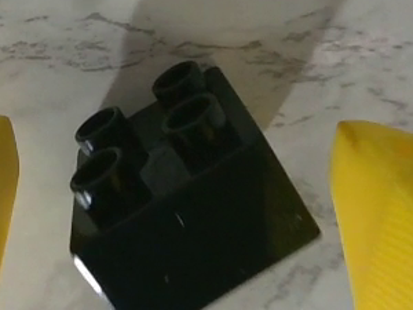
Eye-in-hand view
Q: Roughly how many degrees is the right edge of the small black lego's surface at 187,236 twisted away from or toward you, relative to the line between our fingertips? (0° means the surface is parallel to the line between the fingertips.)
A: away by 6 deg
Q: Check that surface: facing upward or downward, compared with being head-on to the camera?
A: down
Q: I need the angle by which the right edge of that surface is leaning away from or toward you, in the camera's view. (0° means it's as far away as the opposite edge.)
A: away by 8 deg
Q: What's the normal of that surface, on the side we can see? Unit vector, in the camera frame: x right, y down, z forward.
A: x=0.16, y=0.38, z=-0.91
